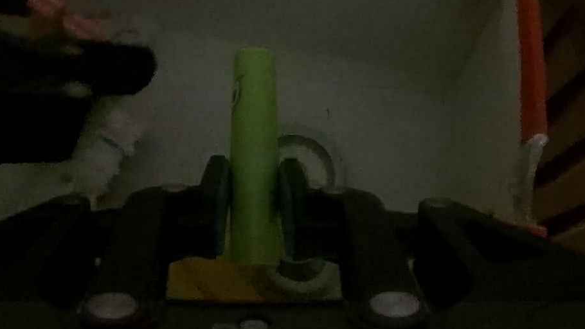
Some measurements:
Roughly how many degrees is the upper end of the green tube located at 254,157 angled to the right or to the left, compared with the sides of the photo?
0 deg
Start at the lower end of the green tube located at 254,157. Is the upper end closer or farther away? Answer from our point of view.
Farther away
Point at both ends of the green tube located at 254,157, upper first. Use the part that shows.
254,48 and 255,265
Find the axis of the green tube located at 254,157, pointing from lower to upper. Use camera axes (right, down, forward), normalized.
[-0.04, -0.91, 0.40]
